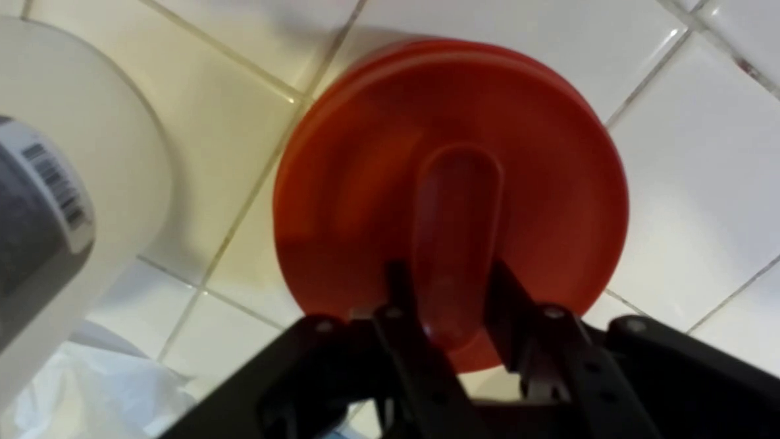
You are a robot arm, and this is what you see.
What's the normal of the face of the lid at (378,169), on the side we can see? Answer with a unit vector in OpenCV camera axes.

x=0.06, y=0.44, z=-0.90

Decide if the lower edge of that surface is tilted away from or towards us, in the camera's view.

away from us

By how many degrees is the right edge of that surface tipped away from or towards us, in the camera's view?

away from us by 2 deg

